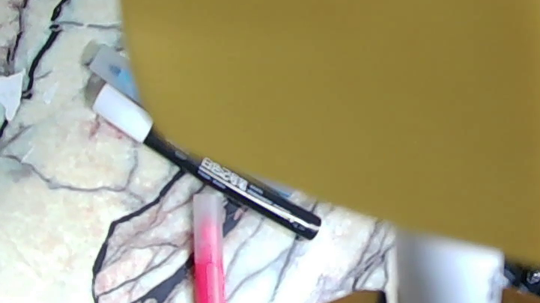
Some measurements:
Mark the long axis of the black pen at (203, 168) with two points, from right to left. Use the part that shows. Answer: (317, 230) and (95, 98)
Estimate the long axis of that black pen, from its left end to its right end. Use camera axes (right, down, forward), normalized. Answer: x=0.84, y=0.48, z=0.27
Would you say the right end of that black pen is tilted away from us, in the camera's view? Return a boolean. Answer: True
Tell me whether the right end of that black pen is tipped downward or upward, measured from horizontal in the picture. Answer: Downward
